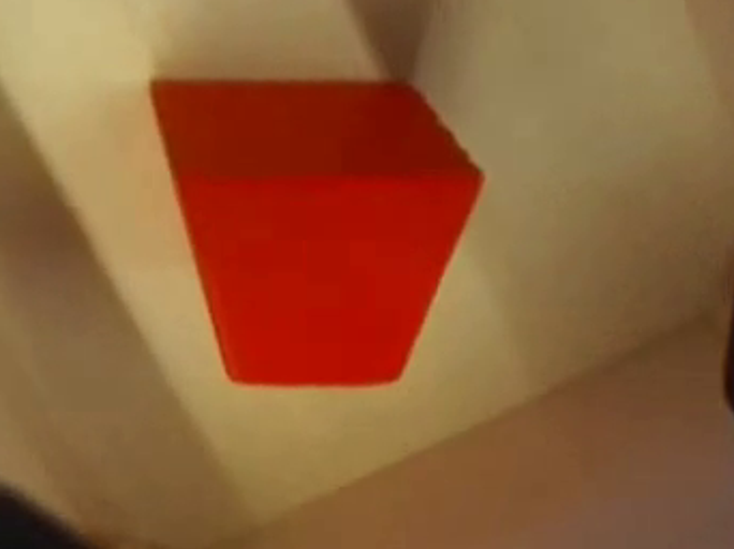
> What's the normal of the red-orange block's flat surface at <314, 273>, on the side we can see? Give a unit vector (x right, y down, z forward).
(0.20, 0.46, -0.87)
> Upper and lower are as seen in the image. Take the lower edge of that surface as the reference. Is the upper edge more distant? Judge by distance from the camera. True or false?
False
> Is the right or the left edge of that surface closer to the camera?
Left
